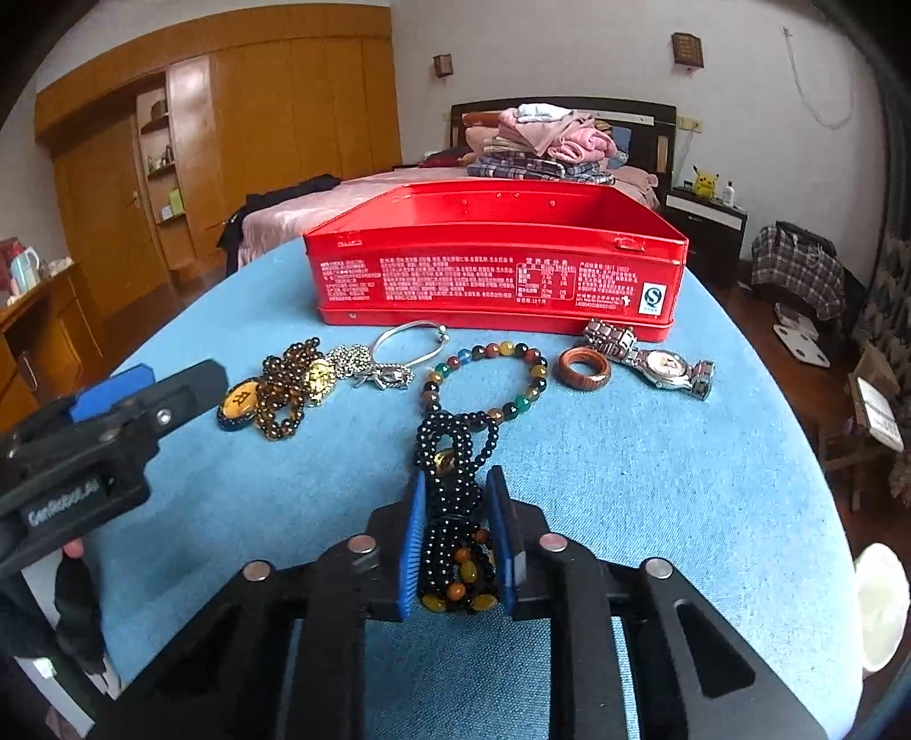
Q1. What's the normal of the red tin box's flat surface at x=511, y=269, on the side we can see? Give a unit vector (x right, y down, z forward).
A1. [-0.19, 0.60, -0.78]

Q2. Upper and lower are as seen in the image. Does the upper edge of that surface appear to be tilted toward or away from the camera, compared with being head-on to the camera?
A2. toward

